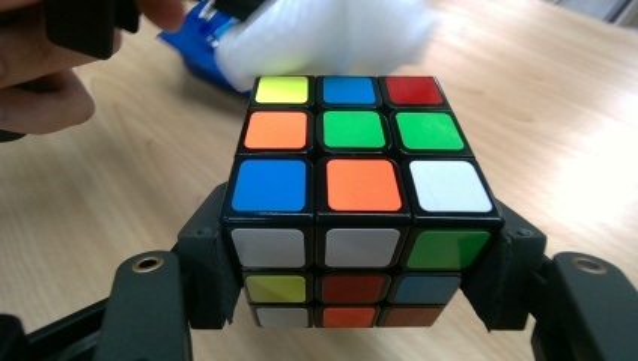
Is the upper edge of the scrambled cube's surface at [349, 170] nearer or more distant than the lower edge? more distant
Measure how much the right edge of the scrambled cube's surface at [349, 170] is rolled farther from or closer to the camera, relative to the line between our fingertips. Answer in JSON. {"direction": "none", "degrees": 0}
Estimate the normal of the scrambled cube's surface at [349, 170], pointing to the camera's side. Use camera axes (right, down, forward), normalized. [0.02, -0.64, -0.77]
